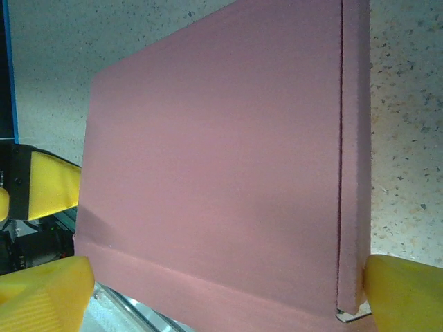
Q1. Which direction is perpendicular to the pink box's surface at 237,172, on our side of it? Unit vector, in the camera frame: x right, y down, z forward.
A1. (-0.63, -0.11, -0.77)

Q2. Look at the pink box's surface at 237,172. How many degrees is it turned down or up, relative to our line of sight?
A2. Up by 6 degrees.

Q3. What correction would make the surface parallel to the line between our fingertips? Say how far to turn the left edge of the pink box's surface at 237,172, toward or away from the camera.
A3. Turn it toward the camera by 38 degrees.

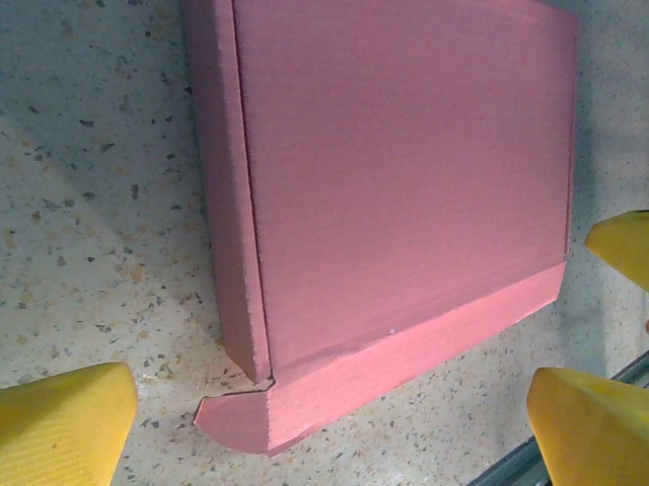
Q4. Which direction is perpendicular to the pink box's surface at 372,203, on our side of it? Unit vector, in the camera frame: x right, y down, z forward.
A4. (0.58, 0.12, -0.80)

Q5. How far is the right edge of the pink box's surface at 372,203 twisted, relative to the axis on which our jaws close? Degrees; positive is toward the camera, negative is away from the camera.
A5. -37

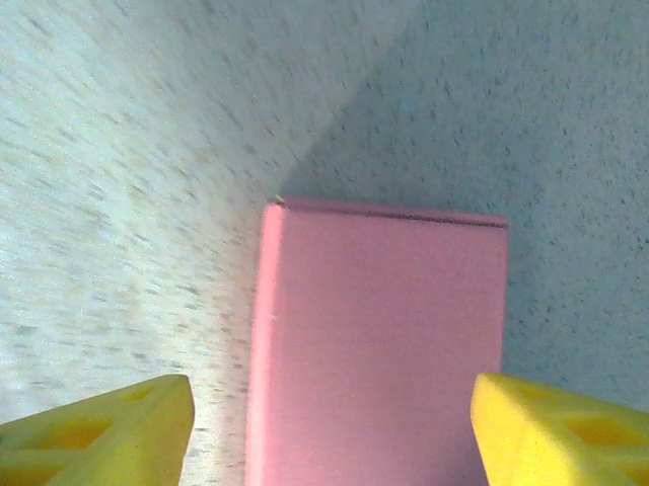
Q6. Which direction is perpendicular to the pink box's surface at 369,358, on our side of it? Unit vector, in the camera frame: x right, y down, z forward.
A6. (0.30, 0.03, -0.95)

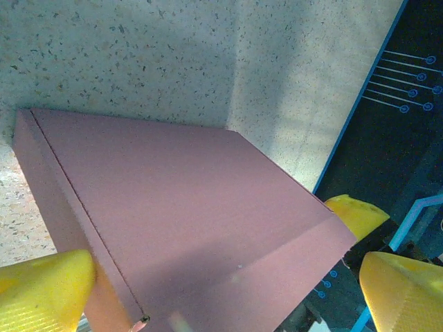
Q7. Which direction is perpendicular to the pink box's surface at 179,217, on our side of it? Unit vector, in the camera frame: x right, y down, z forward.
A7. (0.44, -0.79, -0.43)

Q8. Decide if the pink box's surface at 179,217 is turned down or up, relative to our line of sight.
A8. Up.

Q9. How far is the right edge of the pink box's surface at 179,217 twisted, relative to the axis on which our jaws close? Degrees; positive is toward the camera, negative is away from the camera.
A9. -27

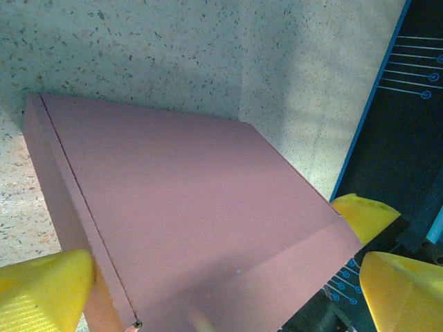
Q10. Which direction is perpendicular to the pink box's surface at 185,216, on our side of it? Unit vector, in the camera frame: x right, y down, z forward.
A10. (0.49, -0.71, -0.51)

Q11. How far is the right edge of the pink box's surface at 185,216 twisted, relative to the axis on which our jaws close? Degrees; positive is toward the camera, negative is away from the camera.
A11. -30

